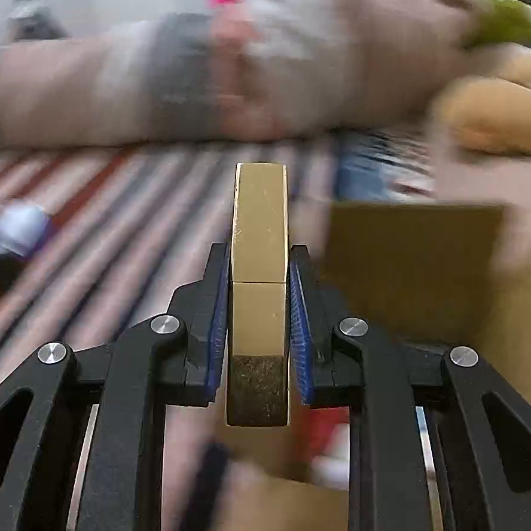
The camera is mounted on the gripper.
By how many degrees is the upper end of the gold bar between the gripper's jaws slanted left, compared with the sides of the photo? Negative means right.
-2

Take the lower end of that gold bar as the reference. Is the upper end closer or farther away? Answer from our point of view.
farther away

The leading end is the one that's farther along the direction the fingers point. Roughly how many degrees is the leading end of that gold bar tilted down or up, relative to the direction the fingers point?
41 degrees up

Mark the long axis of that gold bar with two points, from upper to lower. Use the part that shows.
(263,163) and (252,426)

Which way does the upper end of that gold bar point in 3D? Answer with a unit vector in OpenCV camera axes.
x=0.03, y=-0.95, z=0.31

